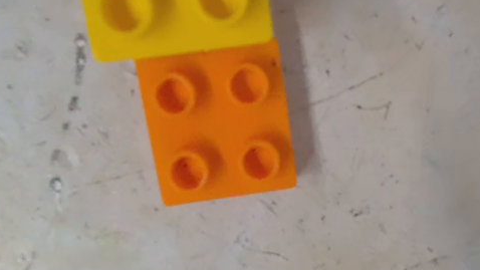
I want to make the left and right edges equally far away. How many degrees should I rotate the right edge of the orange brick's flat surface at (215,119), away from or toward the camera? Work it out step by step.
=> Normal (right, down, forward): x=-0.01, y=0.25, z=-0.97
Result: Turn it away from the camera by 2 deg
